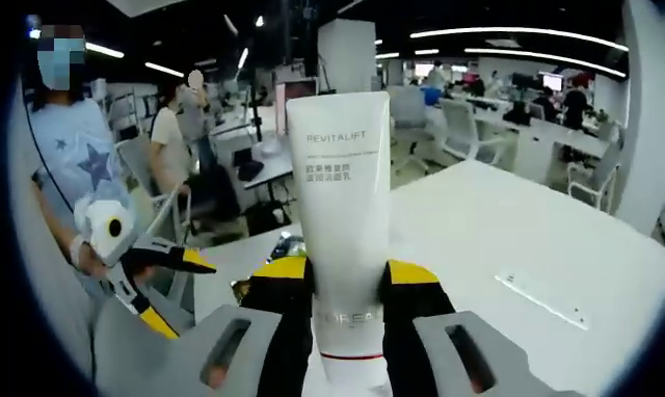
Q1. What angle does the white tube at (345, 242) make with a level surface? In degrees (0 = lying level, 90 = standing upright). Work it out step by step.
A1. Ends: upper (338, 93); lower (354, 386)
Axis, lower to upper (right, down, forward): [-0.06, -0.96, -0.26]
Up: [-0.07, -0.86, -0.51]
Result: 74 degrees

